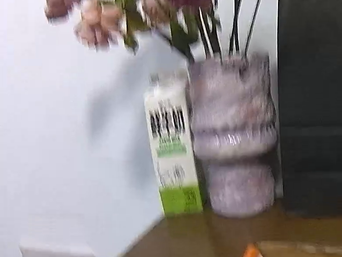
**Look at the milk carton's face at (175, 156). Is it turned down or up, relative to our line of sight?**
Down

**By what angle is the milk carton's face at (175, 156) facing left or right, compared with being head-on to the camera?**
Left by 16°

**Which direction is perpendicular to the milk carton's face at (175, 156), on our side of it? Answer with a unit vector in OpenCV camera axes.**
x=-0.28, y=0.13, z=-0.95

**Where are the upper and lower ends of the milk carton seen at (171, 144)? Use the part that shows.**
(162, 73) and (185, 215)

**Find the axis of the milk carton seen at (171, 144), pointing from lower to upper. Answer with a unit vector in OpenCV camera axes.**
x=-0.17, y=-0.98, z=-0.07

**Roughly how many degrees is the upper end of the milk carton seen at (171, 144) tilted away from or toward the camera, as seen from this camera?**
Toward the camera by 7°

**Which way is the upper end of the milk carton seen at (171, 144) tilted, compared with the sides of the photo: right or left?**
Left

